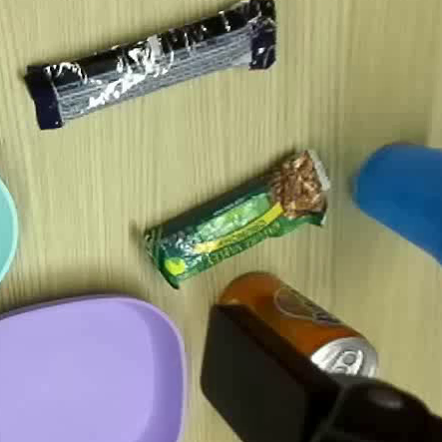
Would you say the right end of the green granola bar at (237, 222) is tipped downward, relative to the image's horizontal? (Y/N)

N

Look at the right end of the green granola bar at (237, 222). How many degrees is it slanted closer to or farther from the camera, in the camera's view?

22° farther

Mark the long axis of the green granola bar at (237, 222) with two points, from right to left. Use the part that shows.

(330, 176) and (153, 263)

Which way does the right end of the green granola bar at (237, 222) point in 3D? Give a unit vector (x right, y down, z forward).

[0.82, -0.44, 0.36]

